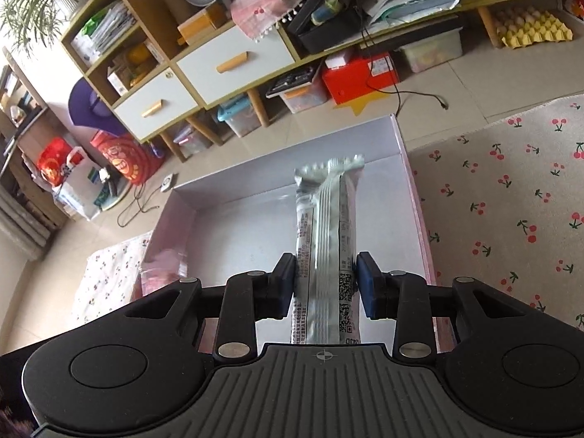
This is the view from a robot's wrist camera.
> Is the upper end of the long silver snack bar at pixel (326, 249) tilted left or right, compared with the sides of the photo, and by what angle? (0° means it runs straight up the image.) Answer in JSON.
{"direction": "right", "degrees": 1}
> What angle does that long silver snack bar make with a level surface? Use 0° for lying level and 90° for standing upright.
12 degrees.
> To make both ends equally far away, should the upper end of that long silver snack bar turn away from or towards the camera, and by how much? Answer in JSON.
{"turn": "towards", "degrees": 20}
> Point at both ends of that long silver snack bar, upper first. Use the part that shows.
(327, 153) and (324, 345)
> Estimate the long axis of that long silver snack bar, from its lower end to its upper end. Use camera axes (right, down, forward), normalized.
x=0.06, y=-0.92, z=0.40
